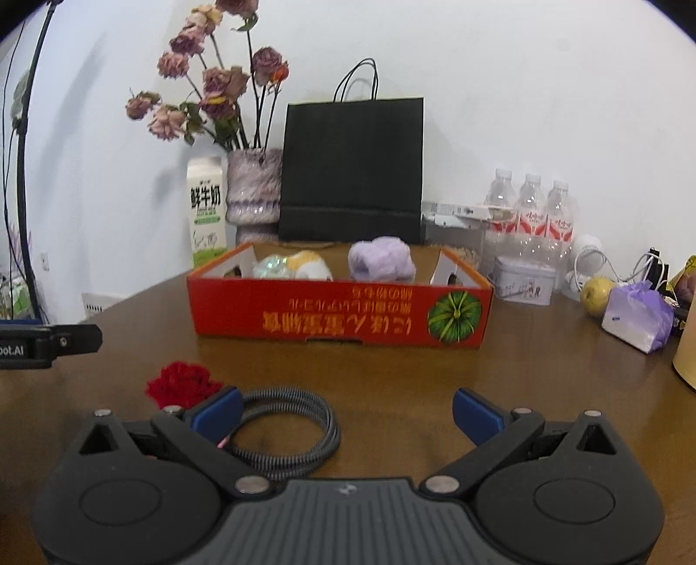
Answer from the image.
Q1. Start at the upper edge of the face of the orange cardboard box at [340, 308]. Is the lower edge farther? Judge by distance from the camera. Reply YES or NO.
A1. YES

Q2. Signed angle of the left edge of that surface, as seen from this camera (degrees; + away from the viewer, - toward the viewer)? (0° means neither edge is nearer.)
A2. 4

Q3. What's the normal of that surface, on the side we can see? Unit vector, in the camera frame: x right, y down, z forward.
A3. [-0.04, 0.34, -0.94]

